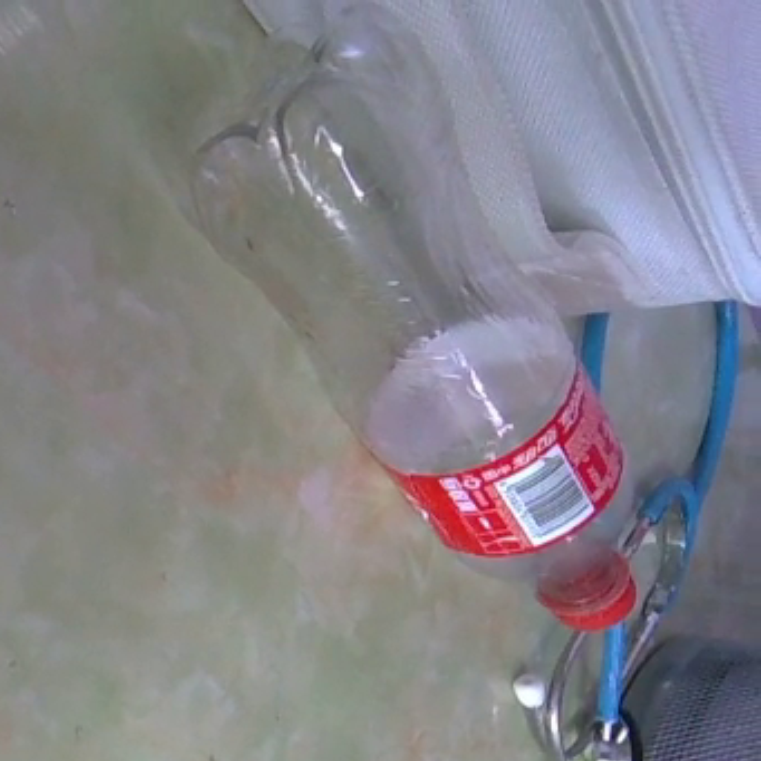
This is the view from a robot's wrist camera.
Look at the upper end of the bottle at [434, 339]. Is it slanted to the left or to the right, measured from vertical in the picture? left
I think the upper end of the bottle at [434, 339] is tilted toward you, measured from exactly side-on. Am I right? yes
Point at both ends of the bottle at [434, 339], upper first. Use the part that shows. [261, 62] and [609, 625]
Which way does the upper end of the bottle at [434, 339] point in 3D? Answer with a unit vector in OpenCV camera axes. (-0.47, -0.71, -0.52)
